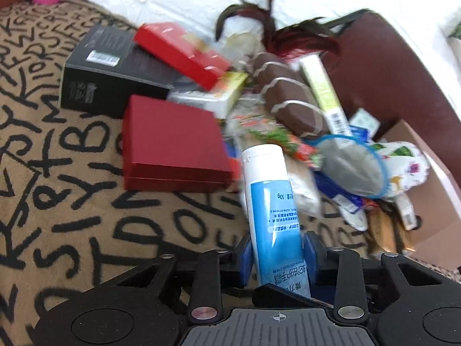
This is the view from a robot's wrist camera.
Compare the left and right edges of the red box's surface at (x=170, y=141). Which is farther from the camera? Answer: right
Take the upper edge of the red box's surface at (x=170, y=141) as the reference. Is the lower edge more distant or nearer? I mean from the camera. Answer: nearer
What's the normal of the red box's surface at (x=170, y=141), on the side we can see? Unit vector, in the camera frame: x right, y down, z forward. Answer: [0.51, -0.56, -0.65]
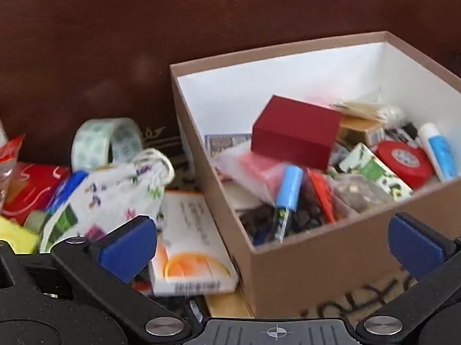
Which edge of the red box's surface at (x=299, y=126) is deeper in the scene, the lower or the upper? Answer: upper
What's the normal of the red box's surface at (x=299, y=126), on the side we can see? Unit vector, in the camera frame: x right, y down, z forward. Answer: [0.03, -0.69, -0.72]
